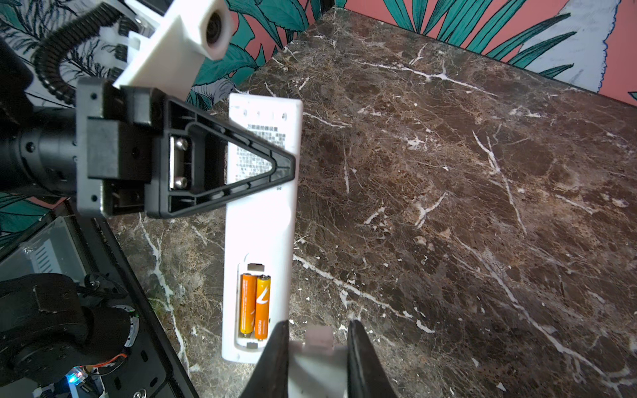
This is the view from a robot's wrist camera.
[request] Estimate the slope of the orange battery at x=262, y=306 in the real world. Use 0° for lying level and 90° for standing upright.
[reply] 29°
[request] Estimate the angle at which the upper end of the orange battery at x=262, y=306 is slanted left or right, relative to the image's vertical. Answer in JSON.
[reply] {"direction": "right", "degrees": 4}
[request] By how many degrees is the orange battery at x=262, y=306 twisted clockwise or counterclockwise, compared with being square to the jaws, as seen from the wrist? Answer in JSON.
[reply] {"direction": "clockwise", "degrees": 5}
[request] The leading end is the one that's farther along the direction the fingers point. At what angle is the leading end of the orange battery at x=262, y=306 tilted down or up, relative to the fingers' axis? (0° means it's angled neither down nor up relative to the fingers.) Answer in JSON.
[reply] {"direction": "up", "degrees": 67}
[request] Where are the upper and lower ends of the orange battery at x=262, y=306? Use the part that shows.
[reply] x=264, y=275 and x=260, y=339
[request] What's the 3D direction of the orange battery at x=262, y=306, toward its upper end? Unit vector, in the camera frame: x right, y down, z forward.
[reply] [0.08, -1.00, -0.04]
